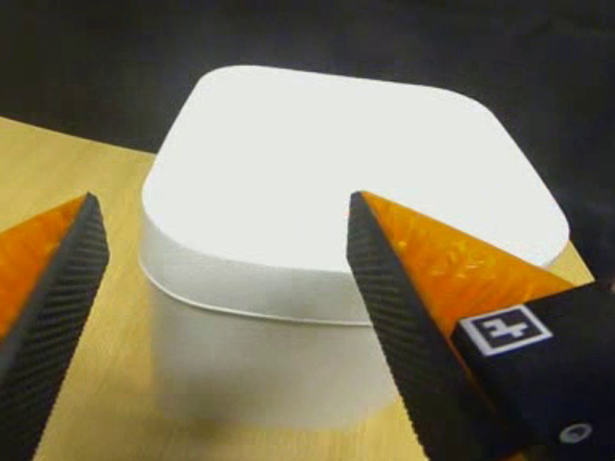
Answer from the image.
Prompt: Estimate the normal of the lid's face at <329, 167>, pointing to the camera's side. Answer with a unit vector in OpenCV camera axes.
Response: [0.18, -0.70, -0.69]

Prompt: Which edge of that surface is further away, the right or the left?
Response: Right

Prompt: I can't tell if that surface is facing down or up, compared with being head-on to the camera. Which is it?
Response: Up

